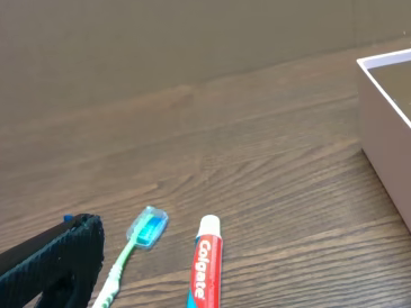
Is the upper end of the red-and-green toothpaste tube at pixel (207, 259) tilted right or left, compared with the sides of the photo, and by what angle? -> Right by 5 degrees.
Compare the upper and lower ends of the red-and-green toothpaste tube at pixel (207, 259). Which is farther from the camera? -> Upper.
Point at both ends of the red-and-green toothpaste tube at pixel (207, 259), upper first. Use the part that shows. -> (211, 215) and (202, 307)
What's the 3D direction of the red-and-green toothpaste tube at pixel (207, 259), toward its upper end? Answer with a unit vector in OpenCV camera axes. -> [0.08, -0.68, 0.73]
